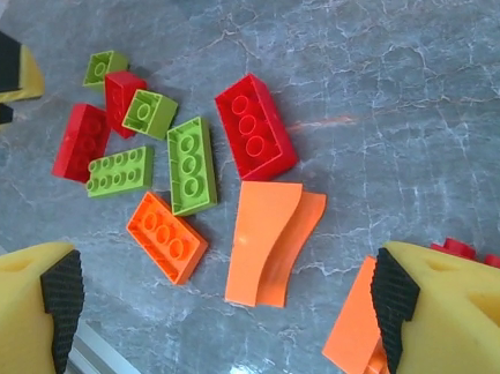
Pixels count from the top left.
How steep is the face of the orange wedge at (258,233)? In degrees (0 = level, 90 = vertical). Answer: 0°
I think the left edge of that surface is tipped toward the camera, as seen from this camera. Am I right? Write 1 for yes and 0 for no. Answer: 0
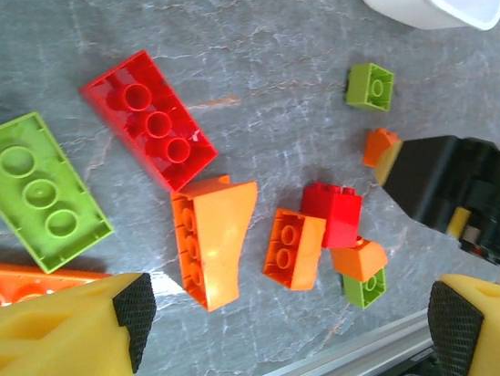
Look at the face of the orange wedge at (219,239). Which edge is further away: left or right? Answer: right
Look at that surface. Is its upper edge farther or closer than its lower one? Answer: closer
